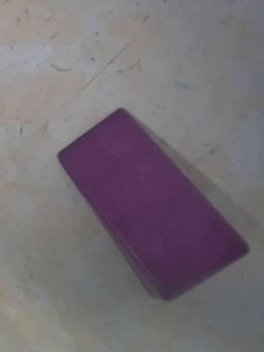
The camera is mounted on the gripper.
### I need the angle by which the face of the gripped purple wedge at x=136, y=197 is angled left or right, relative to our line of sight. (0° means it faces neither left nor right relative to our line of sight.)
right by 9 degrees

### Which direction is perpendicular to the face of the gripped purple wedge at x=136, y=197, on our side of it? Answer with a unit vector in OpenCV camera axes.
[0.14, -0.23, -0.96]

